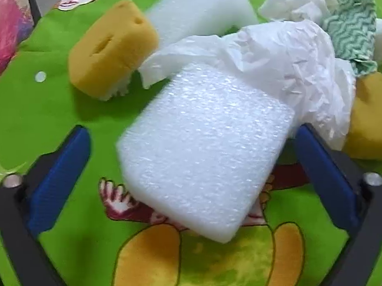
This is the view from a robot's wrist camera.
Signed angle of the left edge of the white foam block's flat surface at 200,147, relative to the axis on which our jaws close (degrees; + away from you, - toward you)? -1
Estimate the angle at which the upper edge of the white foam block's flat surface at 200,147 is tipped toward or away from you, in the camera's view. Away from me by 22 degrees
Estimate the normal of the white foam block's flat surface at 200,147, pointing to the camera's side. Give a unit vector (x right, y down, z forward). [0.03, -0.39, -0.92]
